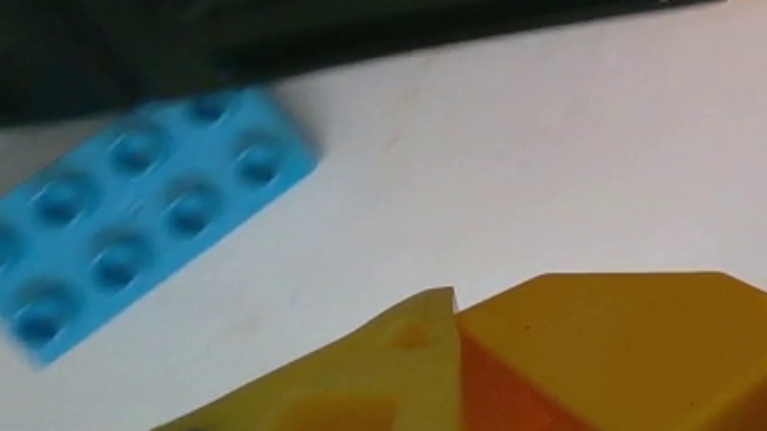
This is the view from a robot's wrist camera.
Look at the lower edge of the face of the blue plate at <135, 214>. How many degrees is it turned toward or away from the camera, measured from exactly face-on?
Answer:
away from the camera by 15 degrees
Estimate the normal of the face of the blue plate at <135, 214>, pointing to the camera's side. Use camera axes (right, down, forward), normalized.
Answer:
x=0.04, y=0.27, z=-0.96
